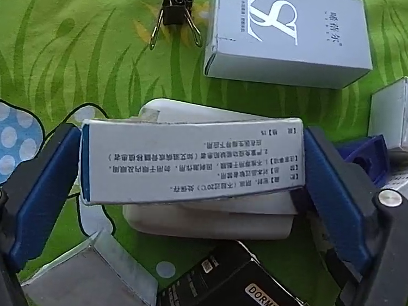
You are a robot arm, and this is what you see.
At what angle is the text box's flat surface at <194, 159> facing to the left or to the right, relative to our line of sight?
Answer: 17° right
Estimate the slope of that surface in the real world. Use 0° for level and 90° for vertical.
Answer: 12°
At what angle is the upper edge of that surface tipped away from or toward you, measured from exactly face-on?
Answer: 1° toward
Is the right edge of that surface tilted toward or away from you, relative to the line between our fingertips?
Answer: away
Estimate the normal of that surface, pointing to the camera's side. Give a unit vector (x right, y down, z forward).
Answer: [0.32, 0.00, -0.95]
